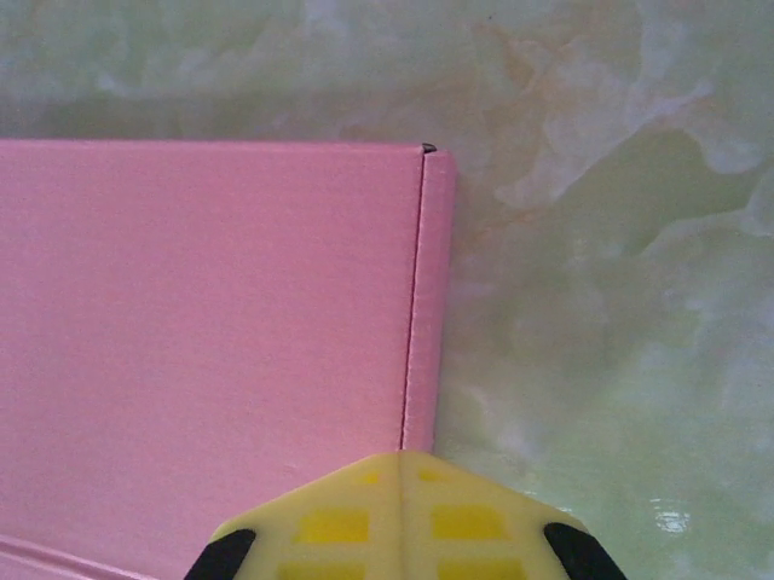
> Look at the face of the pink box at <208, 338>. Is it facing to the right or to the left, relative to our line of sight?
left
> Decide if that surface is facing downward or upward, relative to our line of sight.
down
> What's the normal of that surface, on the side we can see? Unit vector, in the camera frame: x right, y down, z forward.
[-0.27, 0.09, -0.96]
